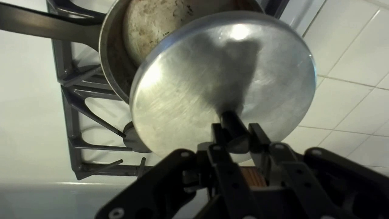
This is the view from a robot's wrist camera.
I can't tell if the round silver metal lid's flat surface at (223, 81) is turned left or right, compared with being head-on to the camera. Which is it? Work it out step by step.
Normal (right, down, forward): (0.13, 0.59, -0.80)
Result: Right.
